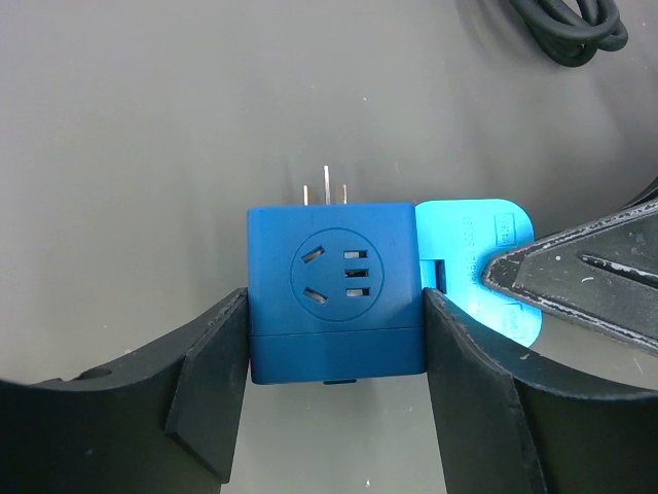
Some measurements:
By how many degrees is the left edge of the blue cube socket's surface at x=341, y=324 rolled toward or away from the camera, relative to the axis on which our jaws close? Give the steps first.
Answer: Normal (right, down, forward): x=0.03, y=-0.15, z=-0.99
Line between the fingertips: x=1.00, y=0.00, z=-0.03
Result: 4 degrees toward the camera.
